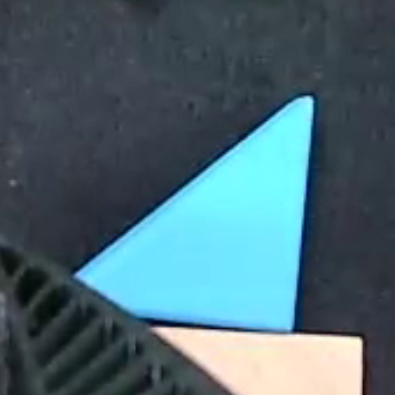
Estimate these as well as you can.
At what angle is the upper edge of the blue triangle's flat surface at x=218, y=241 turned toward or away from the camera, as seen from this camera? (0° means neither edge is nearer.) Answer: Away by 3 deg.
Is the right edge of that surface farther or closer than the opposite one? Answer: Farther.
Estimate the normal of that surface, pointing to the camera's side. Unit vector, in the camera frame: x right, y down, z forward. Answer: x=0.21, y=-0.10, z=-0.97
